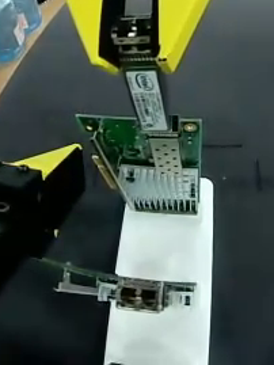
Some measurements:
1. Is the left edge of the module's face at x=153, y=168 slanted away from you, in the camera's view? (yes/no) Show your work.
Normal (right, down, forward): [-0.14, 0.90, -0.41]
Result: yes
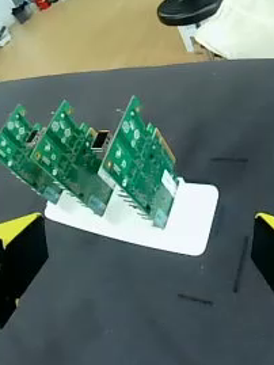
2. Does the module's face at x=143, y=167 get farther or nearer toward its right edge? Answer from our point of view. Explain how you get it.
Normal (right, down, forward): [0.84, 0.12, -0.53]
Result: farther
